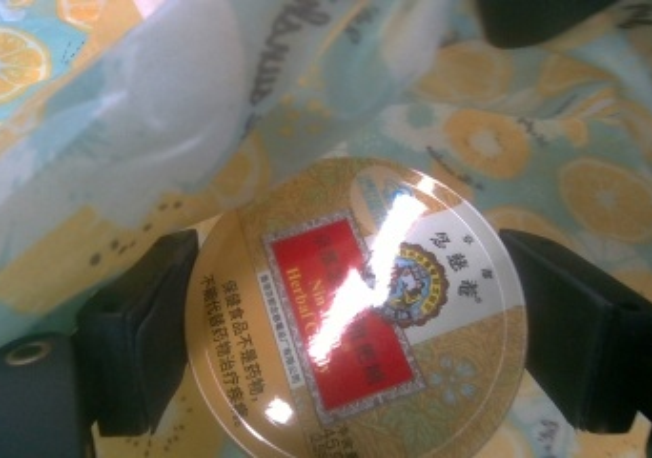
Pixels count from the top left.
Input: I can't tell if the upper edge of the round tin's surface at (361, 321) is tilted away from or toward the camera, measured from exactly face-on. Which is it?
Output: Away
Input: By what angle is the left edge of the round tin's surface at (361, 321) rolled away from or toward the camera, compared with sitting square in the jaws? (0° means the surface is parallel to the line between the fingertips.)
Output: 1 deg away
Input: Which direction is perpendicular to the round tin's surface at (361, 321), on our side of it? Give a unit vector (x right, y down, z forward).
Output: x=0.02, y=-0.39, z=-0.92
